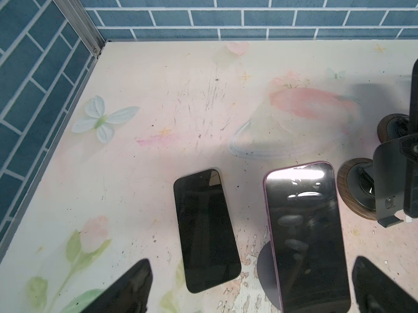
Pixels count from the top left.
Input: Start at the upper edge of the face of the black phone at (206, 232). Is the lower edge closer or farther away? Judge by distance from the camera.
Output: closer
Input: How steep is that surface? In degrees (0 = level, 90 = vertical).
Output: 1°
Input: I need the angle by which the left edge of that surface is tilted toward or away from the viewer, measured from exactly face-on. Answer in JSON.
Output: {"direction": "away", "degrees": 10}
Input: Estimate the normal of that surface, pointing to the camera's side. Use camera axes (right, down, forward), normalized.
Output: (-0.16, -0.47, -0.87)
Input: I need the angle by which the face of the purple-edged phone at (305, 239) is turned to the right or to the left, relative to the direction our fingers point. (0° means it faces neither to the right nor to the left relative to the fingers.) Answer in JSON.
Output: {"direction": "right", "degrees": 9}
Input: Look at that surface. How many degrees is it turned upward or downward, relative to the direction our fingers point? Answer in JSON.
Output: {"direction": "up", "degrees": 26}
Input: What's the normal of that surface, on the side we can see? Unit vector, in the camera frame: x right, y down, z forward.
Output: (-0.05, 0.04, -1.00)
